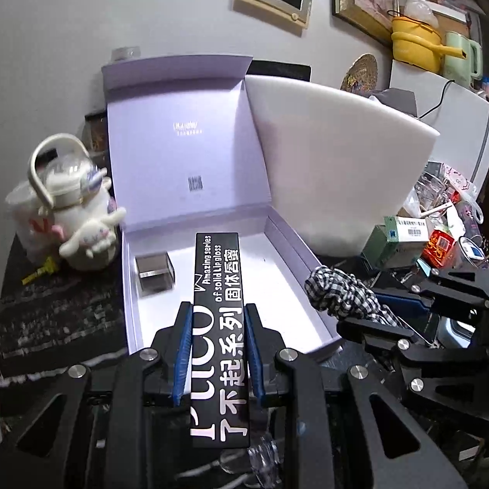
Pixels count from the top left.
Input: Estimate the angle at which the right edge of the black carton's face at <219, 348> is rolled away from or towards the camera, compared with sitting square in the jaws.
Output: 1° towards
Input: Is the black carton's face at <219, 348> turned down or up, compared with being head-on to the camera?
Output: up
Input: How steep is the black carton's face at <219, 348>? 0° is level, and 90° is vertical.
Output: 8°
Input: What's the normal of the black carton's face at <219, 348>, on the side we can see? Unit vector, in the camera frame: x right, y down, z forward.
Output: (0.09, -0.62, -0.78)
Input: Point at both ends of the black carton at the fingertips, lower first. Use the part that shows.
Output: <219, 449> and <217, 232>
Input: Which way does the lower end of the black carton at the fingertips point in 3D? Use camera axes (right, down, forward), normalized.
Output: (0.08, 0.78, -0.62)
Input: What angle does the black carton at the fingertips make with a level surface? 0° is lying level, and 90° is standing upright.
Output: 8°
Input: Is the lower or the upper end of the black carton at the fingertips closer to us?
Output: lower
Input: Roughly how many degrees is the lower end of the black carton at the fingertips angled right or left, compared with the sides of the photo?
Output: 1° right
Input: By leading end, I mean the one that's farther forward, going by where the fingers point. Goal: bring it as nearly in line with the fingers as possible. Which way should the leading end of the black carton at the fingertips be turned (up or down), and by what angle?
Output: turn it 37° down
